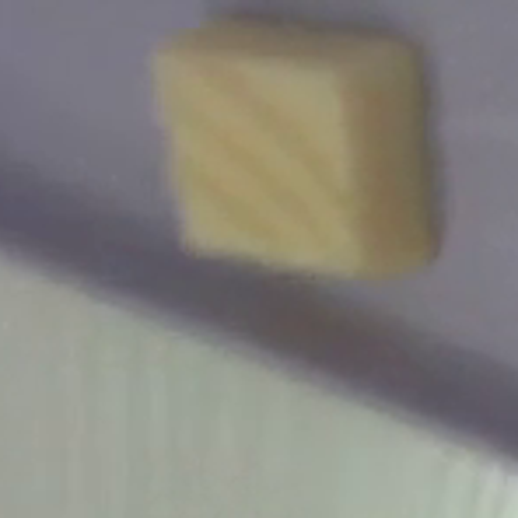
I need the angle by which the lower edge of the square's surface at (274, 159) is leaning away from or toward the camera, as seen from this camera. Away from the camera by 6 degrees
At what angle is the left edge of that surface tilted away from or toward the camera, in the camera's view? Away from the camera by 25 degrees
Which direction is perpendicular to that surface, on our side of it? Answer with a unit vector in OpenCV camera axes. (-0.42, 0.16, -0.89)
